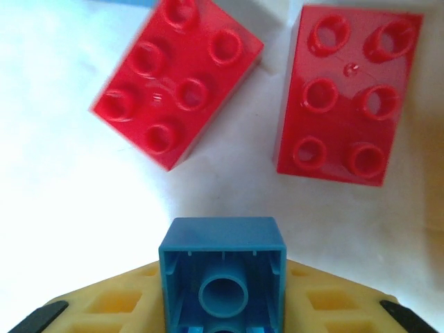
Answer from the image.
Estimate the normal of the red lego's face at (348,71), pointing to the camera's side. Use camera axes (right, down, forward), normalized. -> x=-0.16, y=0.15, z=-0.97
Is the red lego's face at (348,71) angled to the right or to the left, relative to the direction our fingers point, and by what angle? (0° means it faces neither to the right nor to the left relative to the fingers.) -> Left by 10°.
